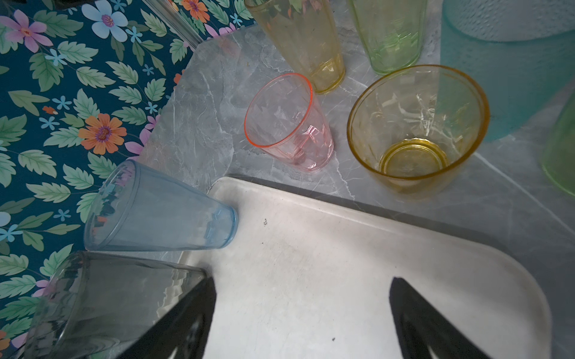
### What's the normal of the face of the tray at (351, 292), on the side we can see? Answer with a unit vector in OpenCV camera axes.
(-0.53, -0.34, -0.78)

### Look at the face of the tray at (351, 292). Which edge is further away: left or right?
Left

